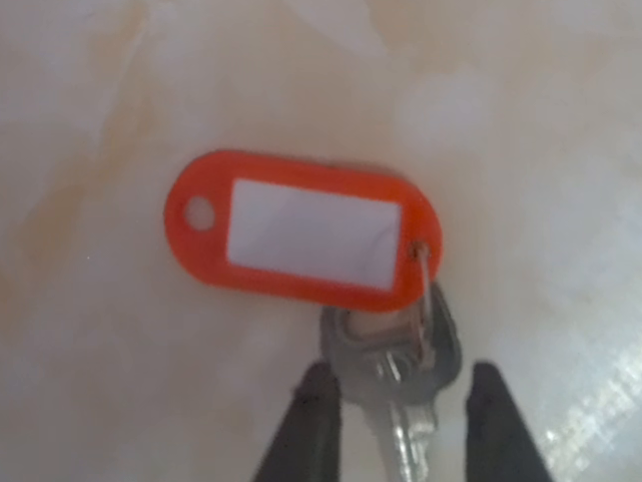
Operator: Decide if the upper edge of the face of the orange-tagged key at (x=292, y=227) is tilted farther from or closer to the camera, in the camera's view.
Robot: Closer
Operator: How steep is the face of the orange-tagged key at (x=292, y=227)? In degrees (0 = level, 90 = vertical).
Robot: 1°
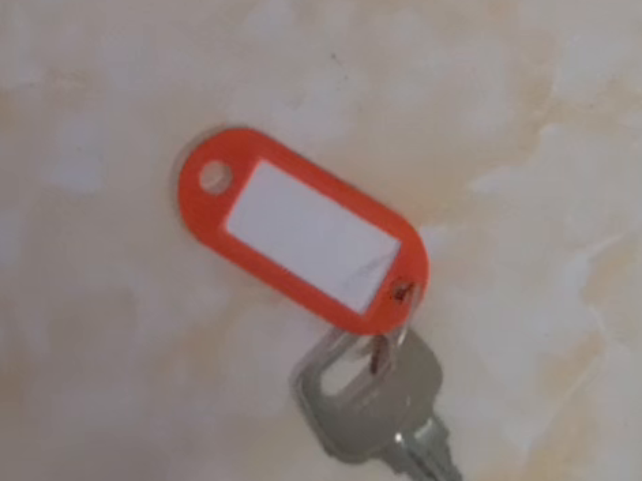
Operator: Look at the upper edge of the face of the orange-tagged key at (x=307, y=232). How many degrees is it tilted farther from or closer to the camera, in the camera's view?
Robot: Farther by 6°
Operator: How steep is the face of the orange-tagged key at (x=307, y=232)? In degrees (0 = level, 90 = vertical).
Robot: 2°
